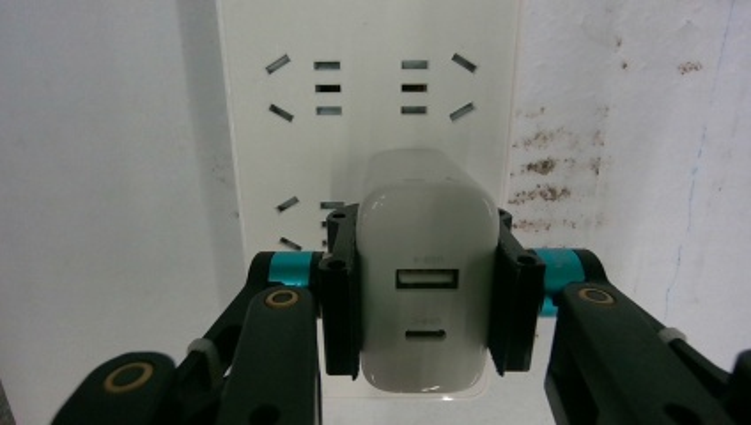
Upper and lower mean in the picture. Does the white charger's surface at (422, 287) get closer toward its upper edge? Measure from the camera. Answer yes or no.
yes
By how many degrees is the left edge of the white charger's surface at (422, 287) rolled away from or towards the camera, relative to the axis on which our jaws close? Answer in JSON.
{"direction": "none", "degrees": 0}
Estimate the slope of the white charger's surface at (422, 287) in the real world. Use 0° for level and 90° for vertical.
2 degrees
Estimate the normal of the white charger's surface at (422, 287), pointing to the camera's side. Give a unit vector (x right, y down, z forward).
(0.00, 0.24, -0.97)
